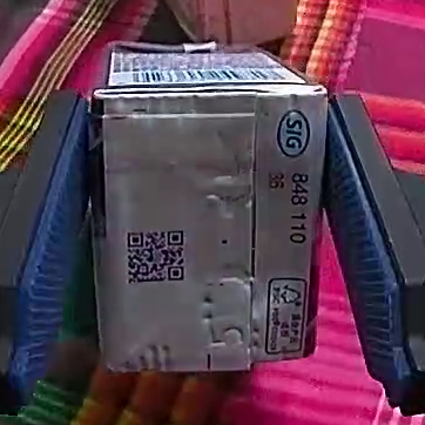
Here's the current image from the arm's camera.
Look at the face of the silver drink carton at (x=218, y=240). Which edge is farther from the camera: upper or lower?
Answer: lower
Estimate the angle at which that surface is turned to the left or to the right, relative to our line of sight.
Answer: 6° right
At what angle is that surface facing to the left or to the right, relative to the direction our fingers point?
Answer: 4° right
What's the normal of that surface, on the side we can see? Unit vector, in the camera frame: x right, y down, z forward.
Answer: [0.10, 0.28, -0.95]
